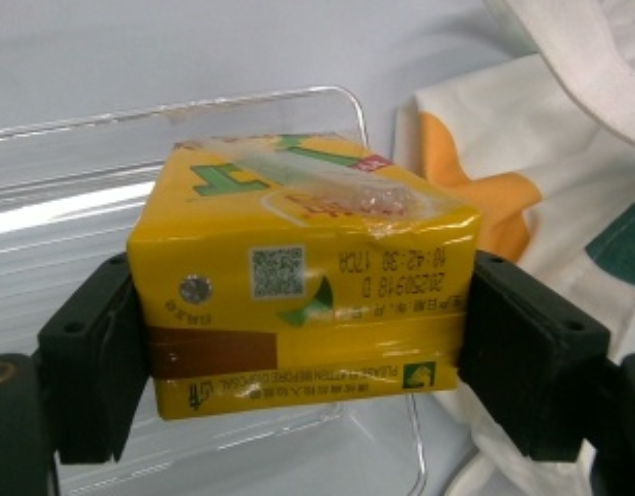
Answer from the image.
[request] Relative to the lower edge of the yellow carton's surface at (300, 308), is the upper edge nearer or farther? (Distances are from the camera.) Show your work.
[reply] Normal (right, down, forward): (0.18, 0.34, -0.92)
Result: Nearer
